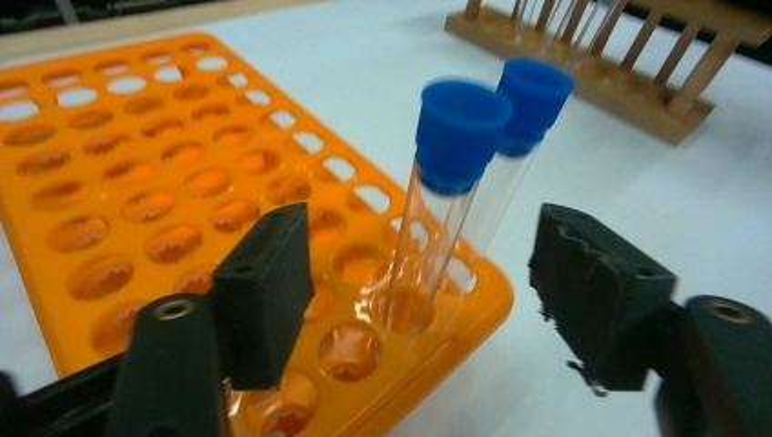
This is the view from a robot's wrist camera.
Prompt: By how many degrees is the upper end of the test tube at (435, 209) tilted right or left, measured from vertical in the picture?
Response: right by 16 degrees

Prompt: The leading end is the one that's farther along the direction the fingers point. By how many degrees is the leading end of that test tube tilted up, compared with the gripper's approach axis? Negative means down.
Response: -59

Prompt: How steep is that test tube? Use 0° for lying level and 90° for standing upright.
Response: 87 degrees

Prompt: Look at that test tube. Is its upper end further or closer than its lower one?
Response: closer

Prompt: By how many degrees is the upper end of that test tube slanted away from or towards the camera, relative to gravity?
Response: towards the camera by 3 degrees

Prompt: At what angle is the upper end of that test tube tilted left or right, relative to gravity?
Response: 0 degrees

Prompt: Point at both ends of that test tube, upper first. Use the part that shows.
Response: (472, 83) and (400, 331)

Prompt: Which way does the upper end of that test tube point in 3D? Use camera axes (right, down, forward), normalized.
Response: [0.10, -0.65, -0.75]

